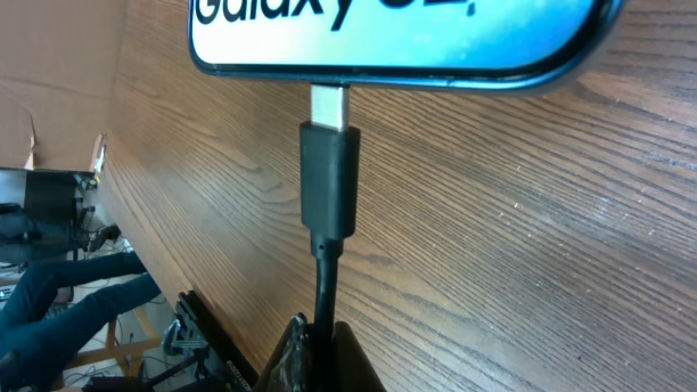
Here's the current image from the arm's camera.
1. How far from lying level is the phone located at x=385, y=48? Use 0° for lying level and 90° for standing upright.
6°
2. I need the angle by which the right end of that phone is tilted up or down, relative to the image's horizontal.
1° down
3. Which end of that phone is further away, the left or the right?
Left
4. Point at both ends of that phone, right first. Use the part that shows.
x=609, y=53 and x=189, y=45
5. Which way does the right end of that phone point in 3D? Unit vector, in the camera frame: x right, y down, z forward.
[0.82, 0.24, -0.52]
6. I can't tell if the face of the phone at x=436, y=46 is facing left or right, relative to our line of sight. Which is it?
Left
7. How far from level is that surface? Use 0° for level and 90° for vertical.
8°
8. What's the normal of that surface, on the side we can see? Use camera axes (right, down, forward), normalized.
[-0.56, 0.12, -0.82]
